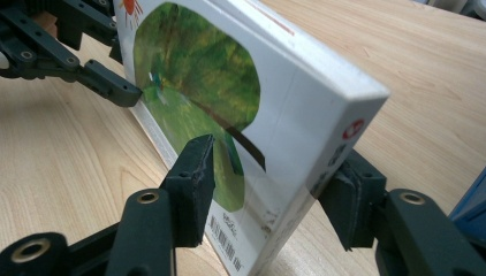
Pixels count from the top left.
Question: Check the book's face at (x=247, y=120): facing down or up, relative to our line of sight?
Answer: Down.

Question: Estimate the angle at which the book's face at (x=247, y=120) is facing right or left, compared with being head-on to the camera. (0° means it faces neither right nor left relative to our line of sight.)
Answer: 51° left.

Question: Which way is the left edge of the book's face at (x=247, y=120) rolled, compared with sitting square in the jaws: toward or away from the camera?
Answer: Away.

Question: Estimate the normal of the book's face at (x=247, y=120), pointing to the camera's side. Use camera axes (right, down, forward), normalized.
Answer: (-0.77, 0.24, -0.59)

